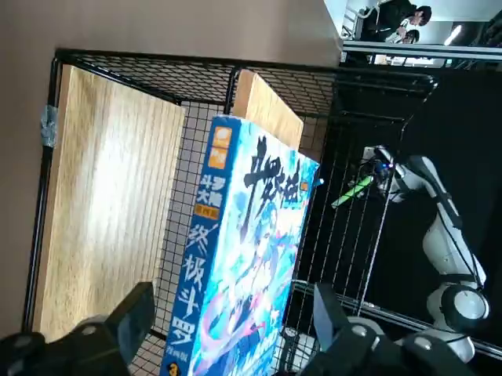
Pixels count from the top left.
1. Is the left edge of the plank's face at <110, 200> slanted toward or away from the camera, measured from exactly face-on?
toward
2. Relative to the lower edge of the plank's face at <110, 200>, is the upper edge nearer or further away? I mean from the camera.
nearer
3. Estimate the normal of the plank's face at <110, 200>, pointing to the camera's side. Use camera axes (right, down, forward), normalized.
[0.91, 0.21, -0.36]
